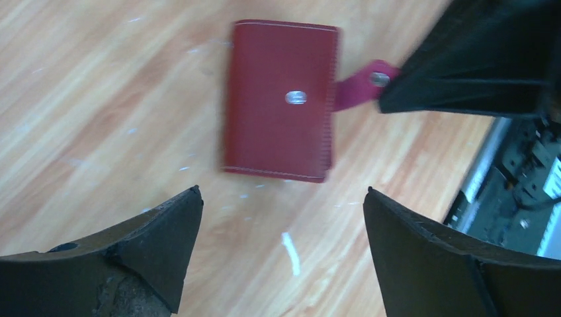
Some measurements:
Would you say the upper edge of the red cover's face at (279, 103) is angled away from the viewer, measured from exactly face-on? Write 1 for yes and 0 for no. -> 1
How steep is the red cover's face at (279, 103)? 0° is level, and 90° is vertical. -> 23°
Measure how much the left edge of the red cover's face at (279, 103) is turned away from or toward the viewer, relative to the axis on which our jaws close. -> away from the viewer by 4°
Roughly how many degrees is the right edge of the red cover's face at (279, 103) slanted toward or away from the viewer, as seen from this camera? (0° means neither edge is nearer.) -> toward the viewer by 5°
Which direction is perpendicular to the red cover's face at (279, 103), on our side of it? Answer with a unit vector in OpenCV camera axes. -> x=-0.08, y=-0.09, z=-0.99
